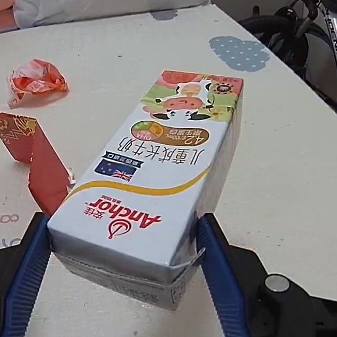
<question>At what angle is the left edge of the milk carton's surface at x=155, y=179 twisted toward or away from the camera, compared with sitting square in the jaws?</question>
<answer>away by 9 degrees</answer>
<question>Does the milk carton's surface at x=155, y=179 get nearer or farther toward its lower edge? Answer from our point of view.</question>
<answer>nearer</answer>
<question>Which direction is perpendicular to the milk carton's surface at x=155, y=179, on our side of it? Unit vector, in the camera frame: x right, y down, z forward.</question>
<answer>[-0.06, -0.72, -0.70]</answer>
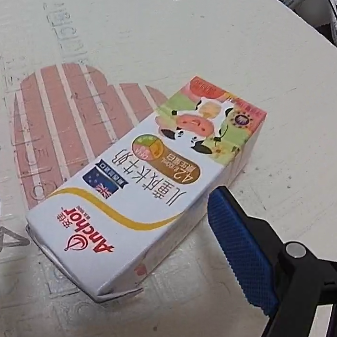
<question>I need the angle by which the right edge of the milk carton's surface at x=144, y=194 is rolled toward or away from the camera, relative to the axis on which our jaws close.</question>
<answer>toward by 6 degrees</answer>
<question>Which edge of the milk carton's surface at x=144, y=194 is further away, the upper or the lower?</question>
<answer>upper</answer>
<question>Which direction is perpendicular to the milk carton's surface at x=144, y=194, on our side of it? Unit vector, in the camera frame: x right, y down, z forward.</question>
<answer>[0.07, -0.55, -0.84]</answer>
